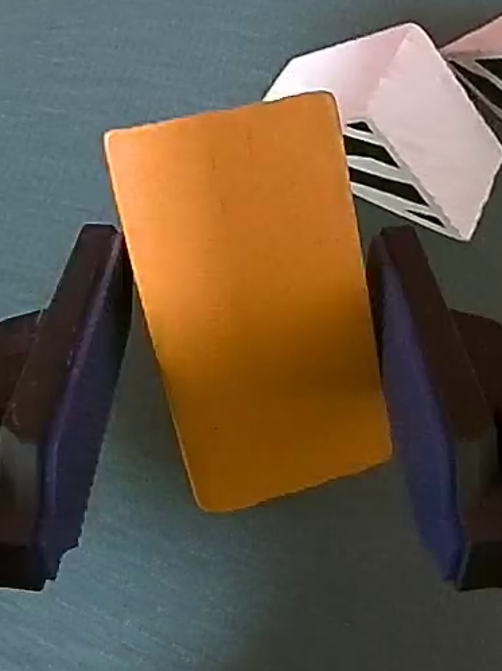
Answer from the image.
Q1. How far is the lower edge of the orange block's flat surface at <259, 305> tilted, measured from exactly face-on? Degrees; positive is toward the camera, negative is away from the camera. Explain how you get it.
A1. Normal (right, down, forward): (0.20, 0.40, -0.89)
Result: -22

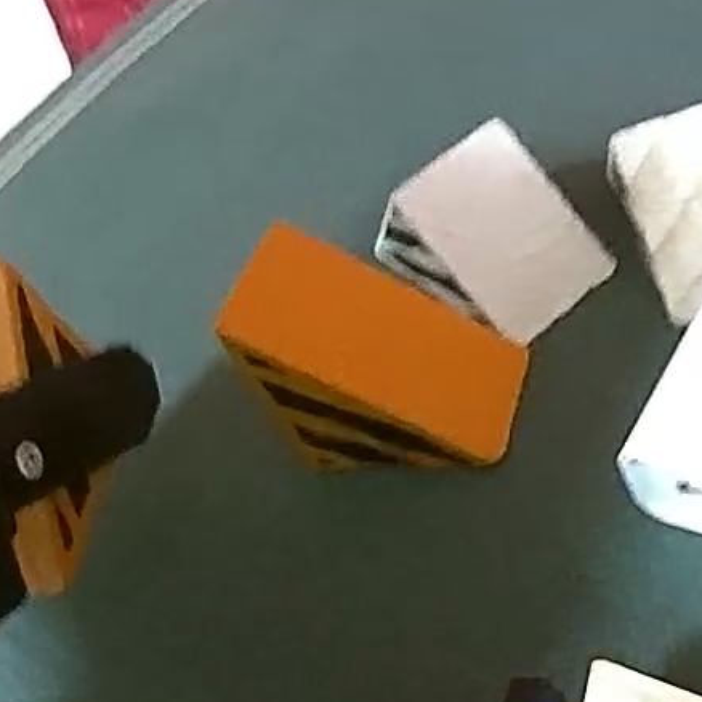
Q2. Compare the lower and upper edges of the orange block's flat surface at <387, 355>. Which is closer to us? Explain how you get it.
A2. Normal (right, down, forward): (0.29, -0.46, -0.84)
Result: the lower edge

